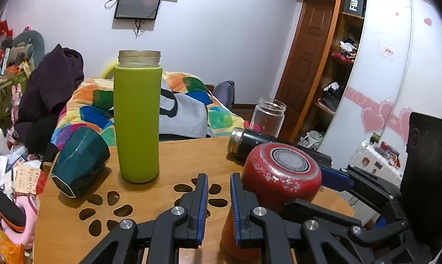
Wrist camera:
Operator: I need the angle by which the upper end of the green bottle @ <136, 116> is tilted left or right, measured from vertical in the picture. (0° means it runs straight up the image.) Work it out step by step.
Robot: Ends: upper <138, 50>; lower <143, 182>
Result: 2 degrees left
